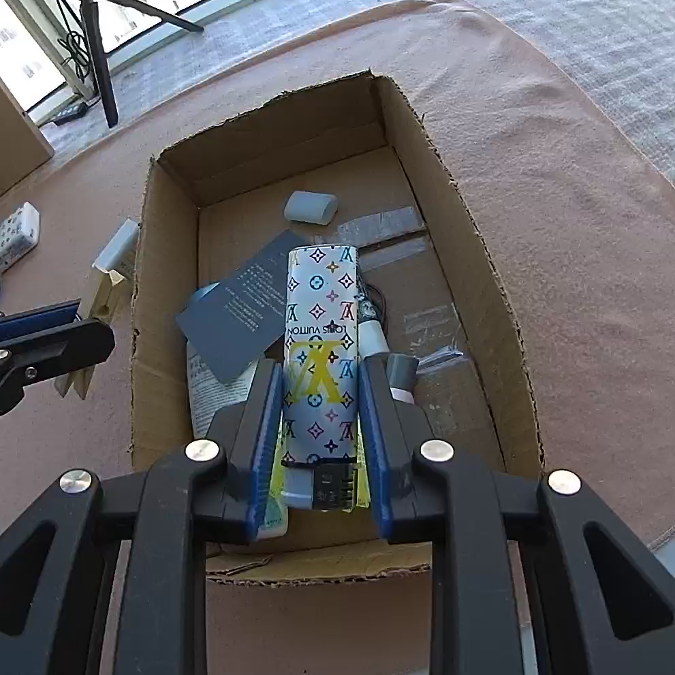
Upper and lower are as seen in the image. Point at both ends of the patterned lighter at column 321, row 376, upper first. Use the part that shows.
column 325, row 244 and column 316, row 508
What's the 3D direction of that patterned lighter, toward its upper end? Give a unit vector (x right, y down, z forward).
[0.02, -0.98, 0.17]
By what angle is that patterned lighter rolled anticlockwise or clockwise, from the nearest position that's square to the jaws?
Clockwise by 2°
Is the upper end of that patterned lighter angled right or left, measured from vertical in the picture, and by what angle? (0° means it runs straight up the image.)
Right by 2°
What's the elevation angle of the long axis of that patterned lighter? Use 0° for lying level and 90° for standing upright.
10°
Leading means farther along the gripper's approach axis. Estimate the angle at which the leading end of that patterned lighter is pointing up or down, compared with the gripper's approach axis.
Up by 55°
